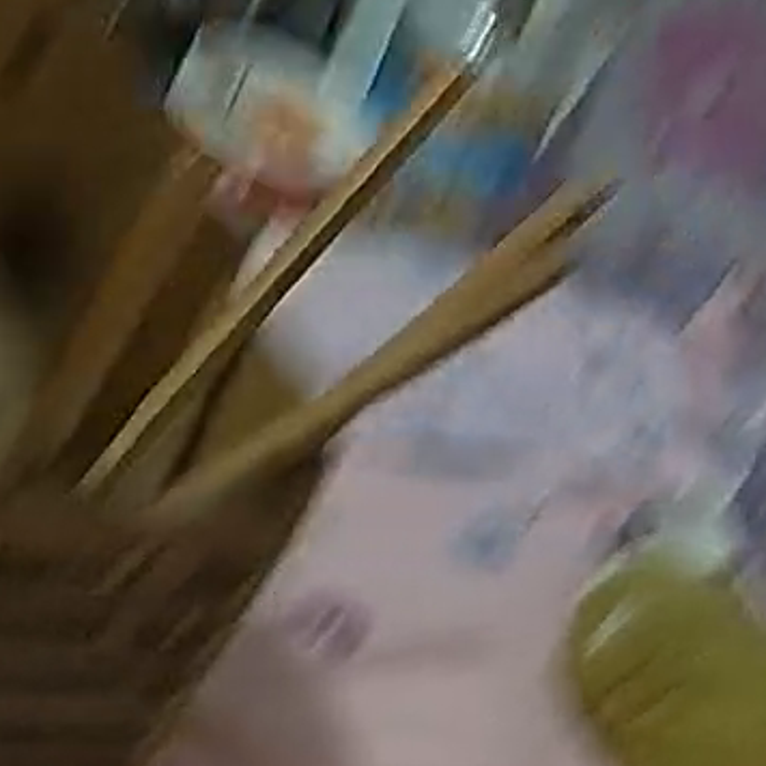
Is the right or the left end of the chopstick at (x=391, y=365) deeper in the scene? the left end
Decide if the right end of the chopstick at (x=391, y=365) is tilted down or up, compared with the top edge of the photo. up
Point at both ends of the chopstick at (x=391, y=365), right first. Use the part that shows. (x=610, y=200) and (x=161, y=522)
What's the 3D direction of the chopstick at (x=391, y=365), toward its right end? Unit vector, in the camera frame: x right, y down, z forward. x=0.79, y=-0.53, z=-0.31
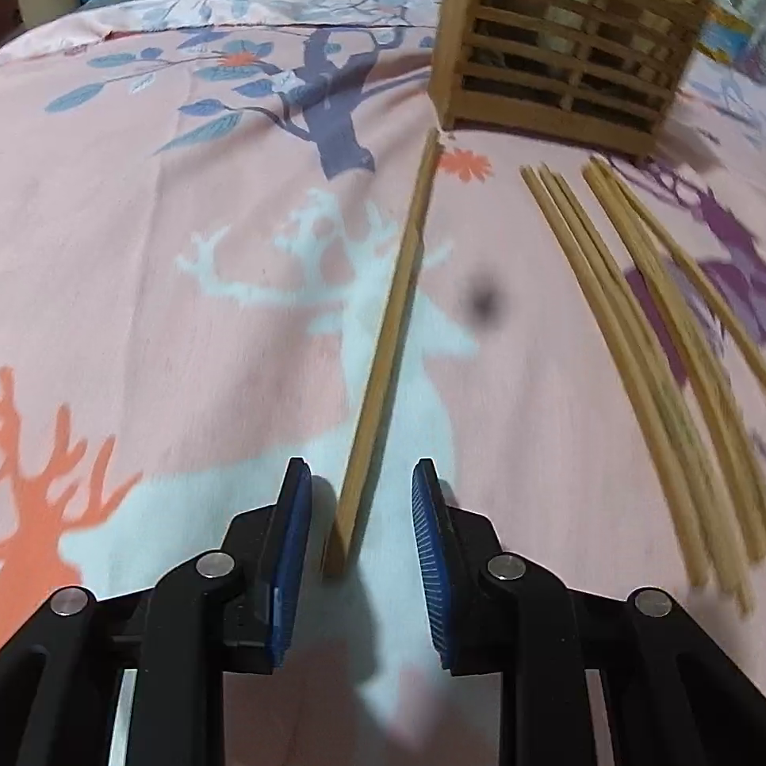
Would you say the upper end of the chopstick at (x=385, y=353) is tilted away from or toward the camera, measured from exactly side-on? away from the camera
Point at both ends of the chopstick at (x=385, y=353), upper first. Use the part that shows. (x=436, y=128) and (x=330, y=578)
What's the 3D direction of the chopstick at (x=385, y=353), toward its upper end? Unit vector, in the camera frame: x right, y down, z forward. x=0.19, y=-0.83, z=0.53
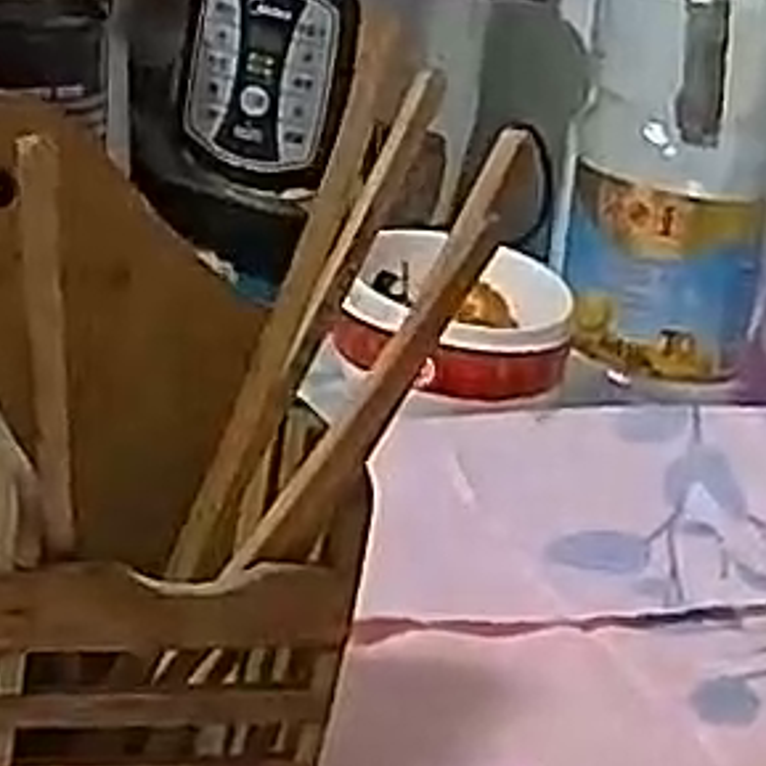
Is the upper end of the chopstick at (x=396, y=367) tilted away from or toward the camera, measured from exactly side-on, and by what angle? 20 degrees toward the camera
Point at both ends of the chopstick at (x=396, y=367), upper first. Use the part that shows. (x=532, y=137) and (x=245, y=589)
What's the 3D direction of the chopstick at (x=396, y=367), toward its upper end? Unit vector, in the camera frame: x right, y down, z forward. x=0.54, y=-0.77, z=-0.34
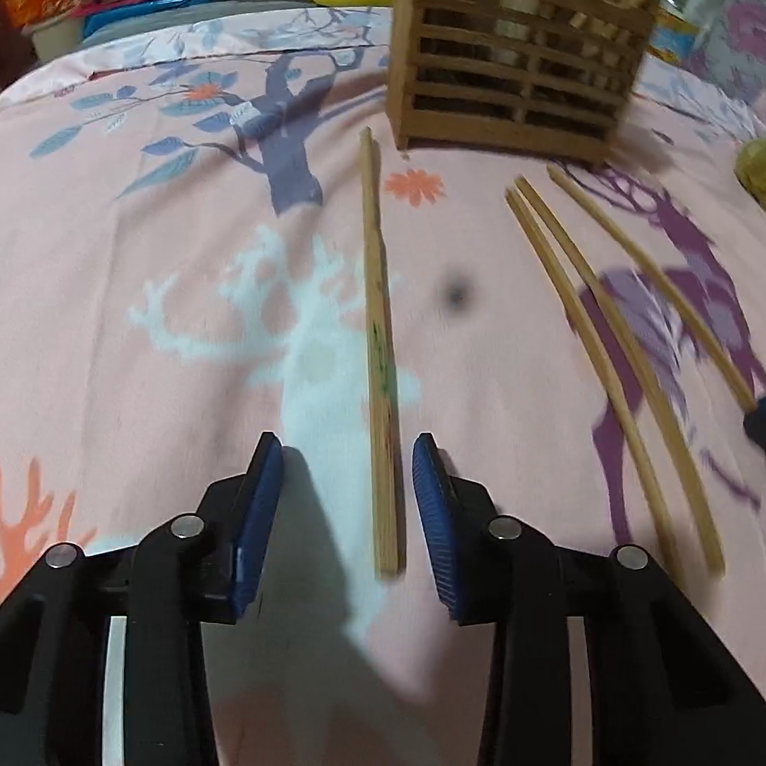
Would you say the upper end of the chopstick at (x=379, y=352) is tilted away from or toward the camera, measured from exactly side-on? away from the camera
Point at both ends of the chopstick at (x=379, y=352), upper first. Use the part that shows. (x=365, y=127) and (x=388, y=577)
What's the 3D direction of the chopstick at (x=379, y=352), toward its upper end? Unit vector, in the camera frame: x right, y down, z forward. x=-0.05, y=-0.88, z=0.46
